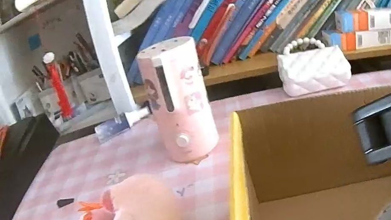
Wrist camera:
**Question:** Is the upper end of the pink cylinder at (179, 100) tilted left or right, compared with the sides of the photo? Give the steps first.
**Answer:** Ends: upper (164, 40); lower (197, 160)
Result: Left.

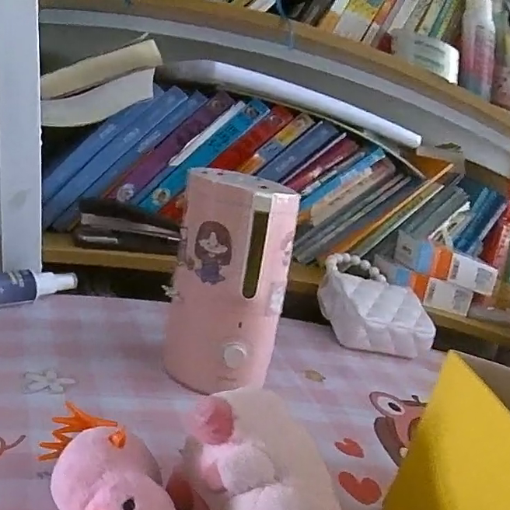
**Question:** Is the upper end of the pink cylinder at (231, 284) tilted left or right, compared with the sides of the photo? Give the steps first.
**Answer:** Ends: upper (247, 175); lower (209, 394)
Result: Right.

